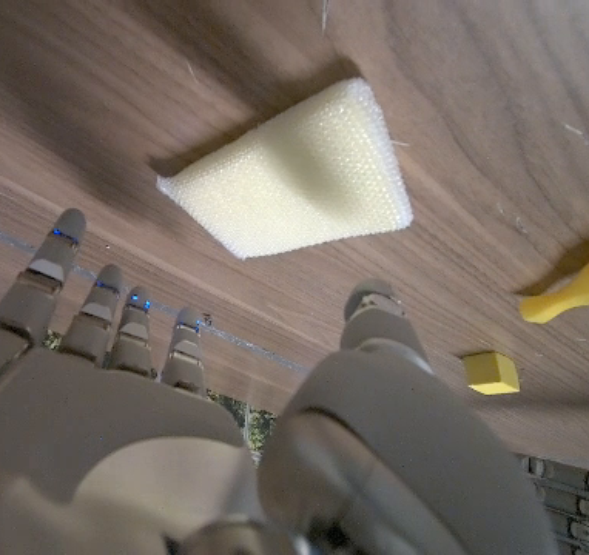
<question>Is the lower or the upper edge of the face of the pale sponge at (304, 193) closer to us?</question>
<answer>upper</answer>
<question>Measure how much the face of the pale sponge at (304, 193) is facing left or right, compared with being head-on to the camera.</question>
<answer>4° left</answer>
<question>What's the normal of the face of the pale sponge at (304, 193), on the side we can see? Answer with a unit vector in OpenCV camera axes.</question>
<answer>[-0.09, 0.83, -0.55]</answer>
